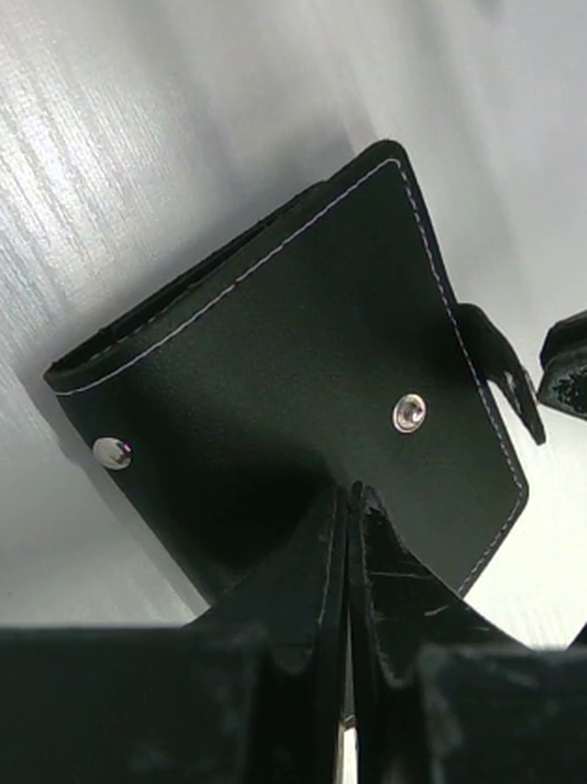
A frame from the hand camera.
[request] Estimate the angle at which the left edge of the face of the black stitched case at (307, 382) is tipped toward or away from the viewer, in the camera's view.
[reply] toward the viewer by 35 deg
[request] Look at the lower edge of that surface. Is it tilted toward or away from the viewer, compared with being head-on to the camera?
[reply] away from the viewer
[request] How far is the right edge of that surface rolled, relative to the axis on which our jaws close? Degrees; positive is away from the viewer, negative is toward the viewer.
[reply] 38
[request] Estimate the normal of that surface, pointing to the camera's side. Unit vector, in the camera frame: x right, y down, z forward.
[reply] (0.55, 0.18, -0.81)
